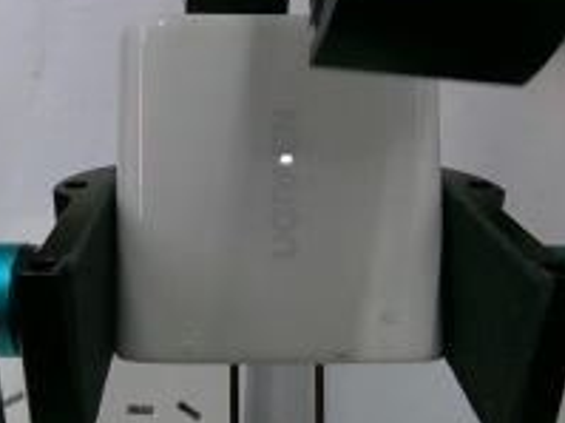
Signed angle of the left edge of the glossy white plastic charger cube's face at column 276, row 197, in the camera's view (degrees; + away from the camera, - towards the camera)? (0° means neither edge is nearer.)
-7
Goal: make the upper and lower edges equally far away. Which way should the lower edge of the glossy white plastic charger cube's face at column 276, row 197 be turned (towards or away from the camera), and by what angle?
Turn it 3° away from the camera.
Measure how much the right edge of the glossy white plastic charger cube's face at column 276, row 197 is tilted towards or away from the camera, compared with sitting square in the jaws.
1° away.
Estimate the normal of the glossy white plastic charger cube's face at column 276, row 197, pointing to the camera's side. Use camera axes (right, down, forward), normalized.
(0.13, -0.03, -0.99)
